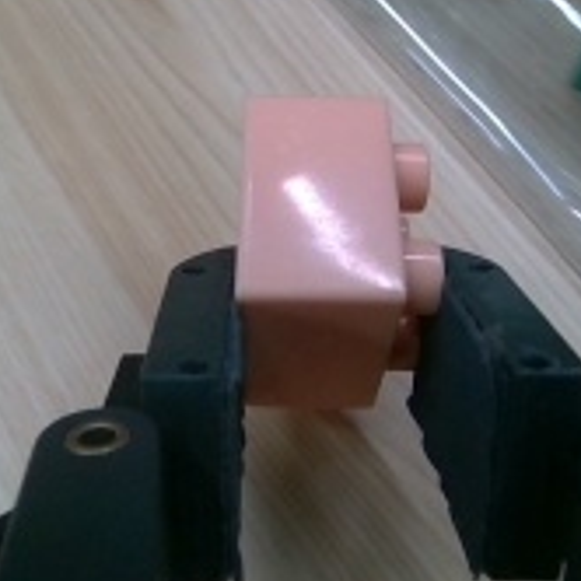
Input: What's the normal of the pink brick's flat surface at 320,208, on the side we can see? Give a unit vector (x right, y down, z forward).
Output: [-0.03, -0.53, -0.85]
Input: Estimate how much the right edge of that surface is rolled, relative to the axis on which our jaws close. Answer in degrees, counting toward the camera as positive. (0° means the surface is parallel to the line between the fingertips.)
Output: 3
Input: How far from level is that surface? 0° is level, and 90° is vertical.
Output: 7°
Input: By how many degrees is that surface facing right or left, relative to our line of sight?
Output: 0°
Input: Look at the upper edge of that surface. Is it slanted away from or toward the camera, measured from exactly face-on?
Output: away from the camera
